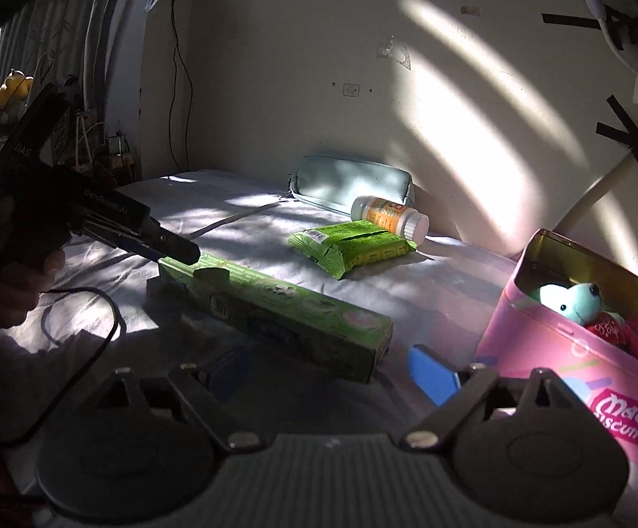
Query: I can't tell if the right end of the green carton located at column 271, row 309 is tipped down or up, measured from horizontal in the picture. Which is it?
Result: down
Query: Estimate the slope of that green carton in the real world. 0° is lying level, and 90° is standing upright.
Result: 4°
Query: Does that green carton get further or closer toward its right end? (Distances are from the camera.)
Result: closer
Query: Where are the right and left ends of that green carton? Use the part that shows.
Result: column 385, row 353 and column 159, row 259
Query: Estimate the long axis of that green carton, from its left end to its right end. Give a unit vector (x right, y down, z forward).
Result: (0.85, 0.25, -0.46)
